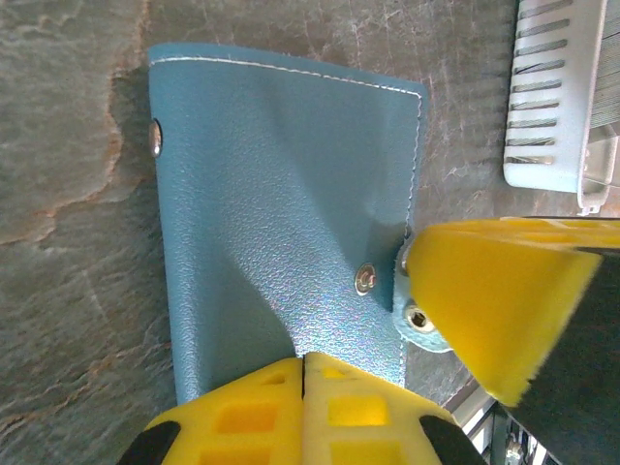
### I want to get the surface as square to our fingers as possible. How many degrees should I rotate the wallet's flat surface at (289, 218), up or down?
turn it 12° down

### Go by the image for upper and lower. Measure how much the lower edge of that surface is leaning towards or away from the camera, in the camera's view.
10° away

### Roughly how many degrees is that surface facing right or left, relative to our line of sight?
38° right

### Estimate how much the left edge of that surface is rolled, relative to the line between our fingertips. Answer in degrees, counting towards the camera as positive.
41

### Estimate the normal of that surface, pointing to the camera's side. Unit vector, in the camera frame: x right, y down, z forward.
[0.65, 0.16, -0.75]

